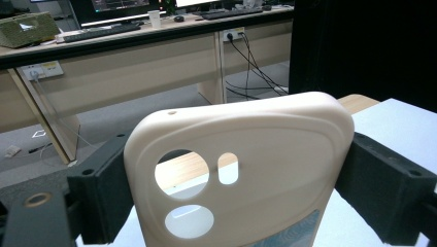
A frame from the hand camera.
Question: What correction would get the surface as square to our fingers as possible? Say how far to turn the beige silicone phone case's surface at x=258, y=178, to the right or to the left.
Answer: Turn it 7° to the left

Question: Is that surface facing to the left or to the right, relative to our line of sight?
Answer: To the right

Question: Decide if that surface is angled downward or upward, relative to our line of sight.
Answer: Downward

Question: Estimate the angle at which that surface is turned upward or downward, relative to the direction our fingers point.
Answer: 6° downward

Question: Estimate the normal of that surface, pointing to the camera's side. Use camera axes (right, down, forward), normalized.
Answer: x=0.13, y=0.39, z=-0.91

